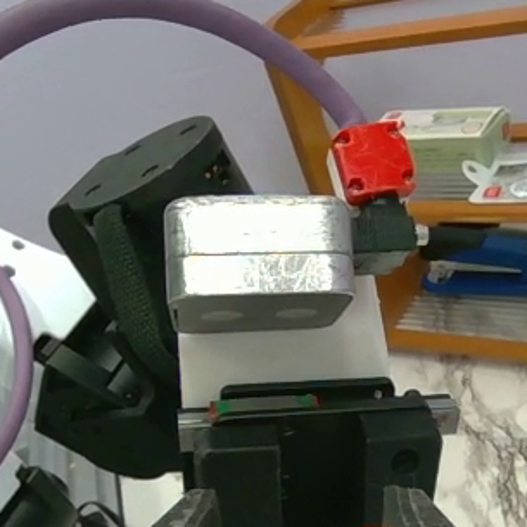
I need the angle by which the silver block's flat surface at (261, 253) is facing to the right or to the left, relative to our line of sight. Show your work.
Normal (right, down, forward): [0.04, -0.24, -0.97]
Result: 2 degrees right.
